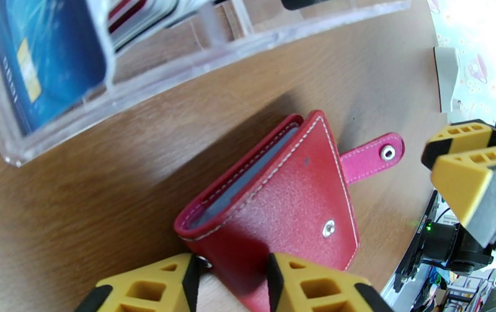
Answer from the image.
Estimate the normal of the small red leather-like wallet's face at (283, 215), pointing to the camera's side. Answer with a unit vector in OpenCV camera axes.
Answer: (0.61, 0.12, -0.78)
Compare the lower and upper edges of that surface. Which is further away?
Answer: the lower edge
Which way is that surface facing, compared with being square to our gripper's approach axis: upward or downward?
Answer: upward
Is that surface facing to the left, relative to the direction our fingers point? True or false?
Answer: false
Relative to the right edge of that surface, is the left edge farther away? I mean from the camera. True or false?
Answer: false
